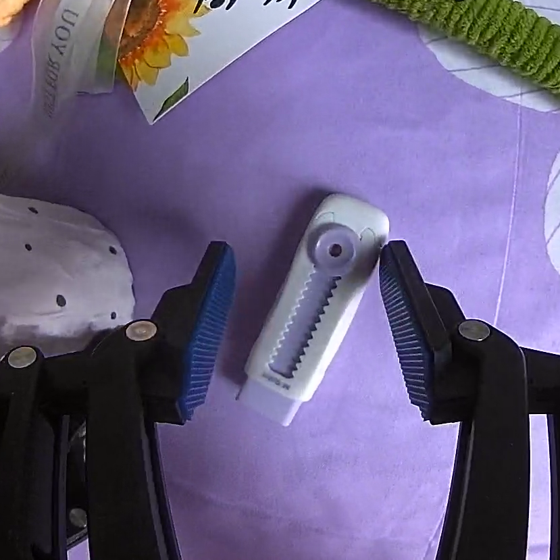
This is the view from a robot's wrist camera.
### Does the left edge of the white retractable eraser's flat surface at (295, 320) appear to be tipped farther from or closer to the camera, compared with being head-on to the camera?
Farther from the camera

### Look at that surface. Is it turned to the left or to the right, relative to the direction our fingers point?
To the left

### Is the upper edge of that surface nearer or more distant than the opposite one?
Nearer

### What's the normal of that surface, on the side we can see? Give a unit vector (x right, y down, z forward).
x=-0.27, y=0.08, z=-0.96

